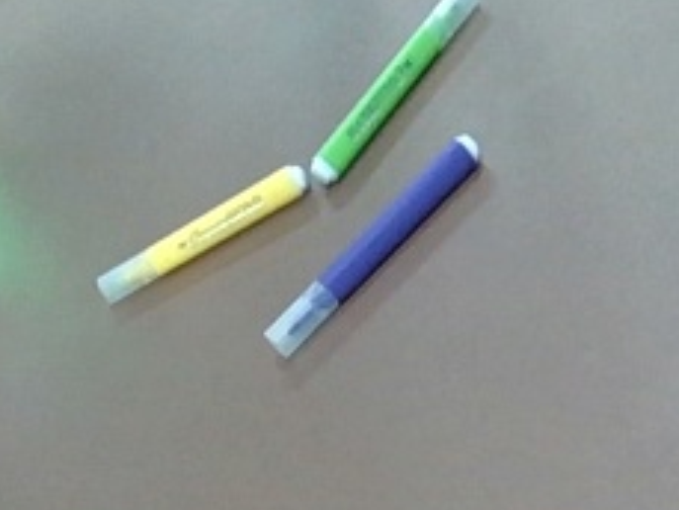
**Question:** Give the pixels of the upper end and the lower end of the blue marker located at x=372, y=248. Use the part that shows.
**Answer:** x=475, y=143 and x=274, y=348

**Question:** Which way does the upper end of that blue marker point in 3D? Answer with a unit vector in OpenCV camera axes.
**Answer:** x=0.71, y=-0.68, z=0.18

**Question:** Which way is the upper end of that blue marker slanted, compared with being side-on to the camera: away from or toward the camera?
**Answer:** Away

